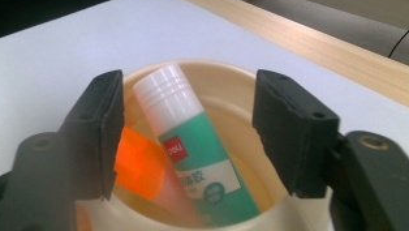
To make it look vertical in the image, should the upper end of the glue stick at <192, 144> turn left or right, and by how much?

turn it right by 29°

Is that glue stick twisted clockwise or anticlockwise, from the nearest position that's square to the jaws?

anticlockwise

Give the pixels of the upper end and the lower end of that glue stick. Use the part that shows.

<152, 72> and <238, 225>

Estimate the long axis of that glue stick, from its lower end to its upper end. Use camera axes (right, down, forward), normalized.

[-0.50, -0.87, -0.06]

